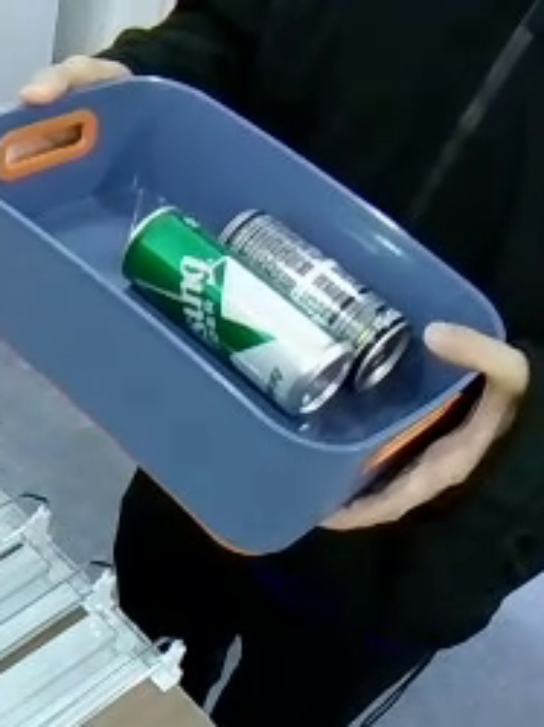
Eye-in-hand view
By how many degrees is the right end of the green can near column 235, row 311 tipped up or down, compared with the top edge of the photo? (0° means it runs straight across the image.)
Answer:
down by 39 degrees
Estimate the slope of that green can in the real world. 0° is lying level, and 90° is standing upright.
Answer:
1 degree
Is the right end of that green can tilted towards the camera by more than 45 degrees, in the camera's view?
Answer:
no
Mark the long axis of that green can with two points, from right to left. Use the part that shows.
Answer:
column 335, row 395 and column 132, row 231
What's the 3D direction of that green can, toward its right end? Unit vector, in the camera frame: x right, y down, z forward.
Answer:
(0.73, 0.61, -0.30)
